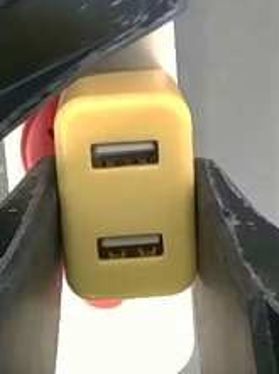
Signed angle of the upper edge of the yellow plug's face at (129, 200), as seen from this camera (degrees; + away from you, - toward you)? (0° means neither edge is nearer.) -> -17
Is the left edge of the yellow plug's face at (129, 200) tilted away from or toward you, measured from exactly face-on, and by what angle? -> toward me by 2 degrees
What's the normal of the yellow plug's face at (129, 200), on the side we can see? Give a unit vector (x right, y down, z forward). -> x=0.05, y=0.27, z=-0.96
